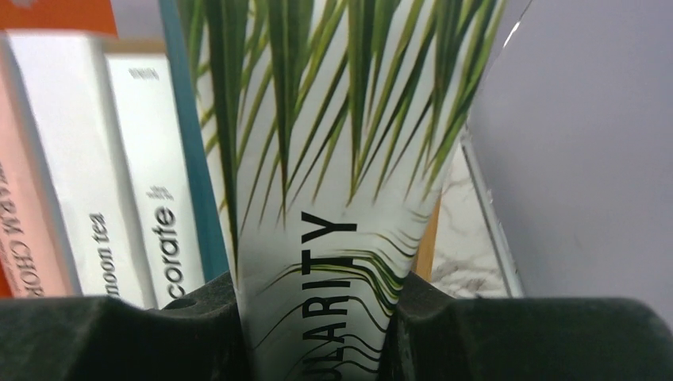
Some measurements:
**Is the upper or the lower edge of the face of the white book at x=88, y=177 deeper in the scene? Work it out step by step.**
Normal (right, down, forward): (0.00, 0.34, -0.94)
Result: the lower edge

